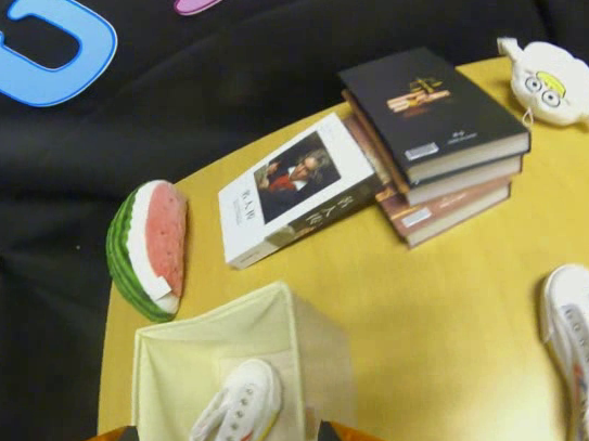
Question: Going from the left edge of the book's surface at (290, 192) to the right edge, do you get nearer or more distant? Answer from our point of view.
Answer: nearer

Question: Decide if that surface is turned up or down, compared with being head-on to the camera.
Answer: up

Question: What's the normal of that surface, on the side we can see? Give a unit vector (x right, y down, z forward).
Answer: x=-0.58, y=-0.41, z=-0.70

